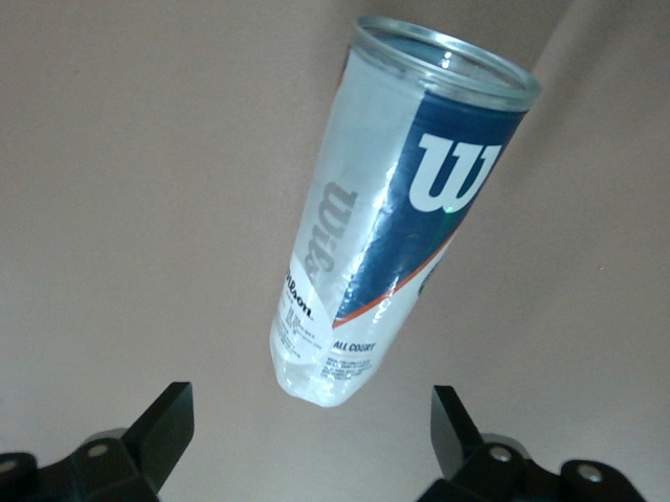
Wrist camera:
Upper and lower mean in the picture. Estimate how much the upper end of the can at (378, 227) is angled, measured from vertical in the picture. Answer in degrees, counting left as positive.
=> -24
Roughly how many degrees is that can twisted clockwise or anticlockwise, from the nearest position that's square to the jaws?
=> clockwise by 21 deg
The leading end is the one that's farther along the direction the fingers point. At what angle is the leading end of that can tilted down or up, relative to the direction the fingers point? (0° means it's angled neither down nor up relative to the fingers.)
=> down by 56 deg
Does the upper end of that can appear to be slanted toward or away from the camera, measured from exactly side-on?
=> toward
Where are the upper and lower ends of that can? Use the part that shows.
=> (460, 40) and (302, 399)
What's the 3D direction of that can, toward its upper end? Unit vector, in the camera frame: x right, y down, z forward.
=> x=0.28, y=-0.75, z=-0.59
